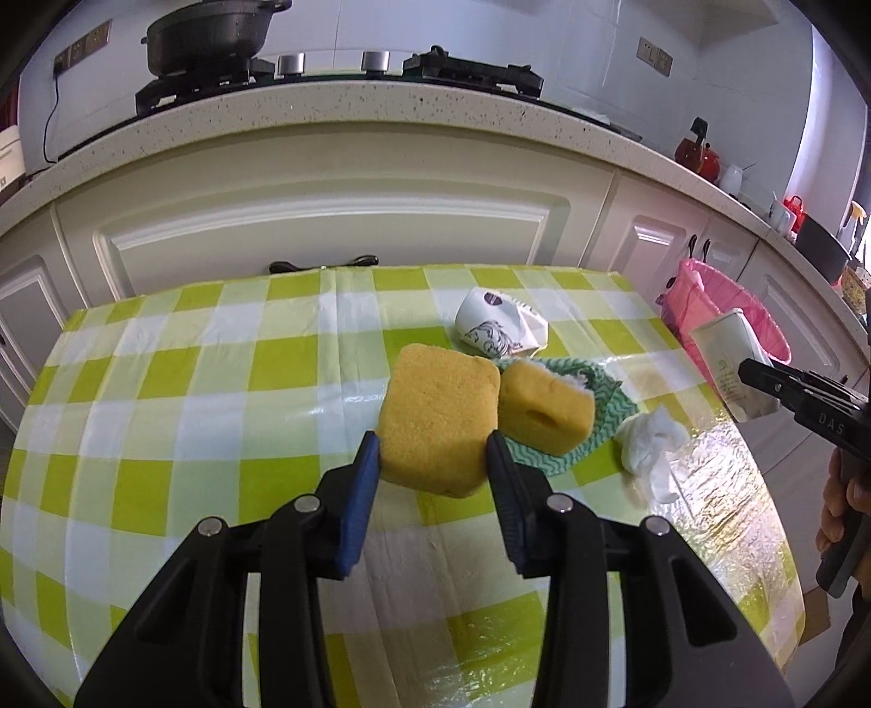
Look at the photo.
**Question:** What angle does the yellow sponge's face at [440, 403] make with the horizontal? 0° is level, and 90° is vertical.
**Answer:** 5 deg

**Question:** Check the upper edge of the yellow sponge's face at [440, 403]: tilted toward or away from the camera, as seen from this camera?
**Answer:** Away from the camera

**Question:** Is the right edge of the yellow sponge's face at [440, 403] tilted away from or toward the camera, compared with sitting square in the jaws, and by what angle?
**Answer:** 5 deg away from the camera

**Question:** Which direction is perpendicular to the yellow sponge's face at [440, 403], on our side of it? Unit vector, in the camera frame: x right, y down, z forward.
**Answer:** (0.11, -0.63, -0.77)

